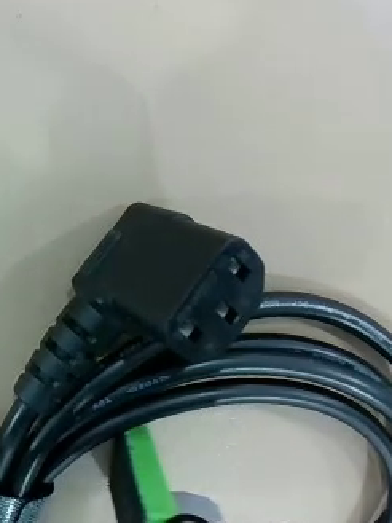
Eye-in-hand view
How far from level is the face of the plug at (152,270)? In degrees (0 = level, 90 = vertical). 72°
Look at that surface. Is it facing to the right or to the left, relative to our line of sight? left
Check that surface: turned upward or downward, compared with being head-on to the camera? up
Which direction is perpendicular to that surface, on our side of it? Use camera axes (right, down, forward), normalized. [-0.54, -0.51, -0.66]
